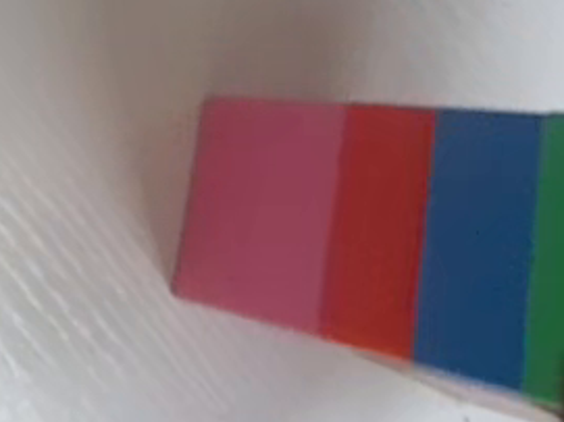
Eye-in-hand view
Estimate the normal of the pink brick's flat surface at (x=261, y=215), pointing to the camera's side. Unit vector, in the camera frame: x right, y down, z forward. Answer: [-0.80, -0.13, -0.59]
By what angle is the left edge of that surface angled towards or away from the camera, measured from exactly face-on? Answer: 54° away
